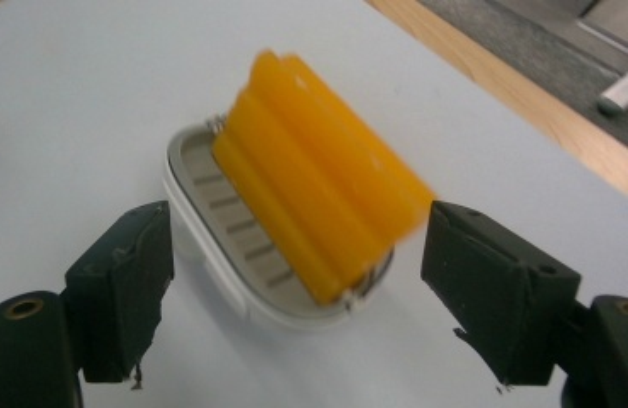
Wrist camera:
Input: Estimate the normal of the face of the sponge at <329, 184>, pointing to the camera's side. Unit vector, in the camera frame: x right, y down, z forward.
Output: (-0.38, 0.01, -0.93)
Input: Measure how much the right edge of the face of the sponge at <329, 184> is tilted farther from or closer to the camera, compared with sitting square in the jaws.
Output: closer by 30 degrees
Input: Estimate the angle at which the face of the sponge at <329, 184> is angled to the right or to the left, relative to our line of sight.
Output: left by 20 degrees
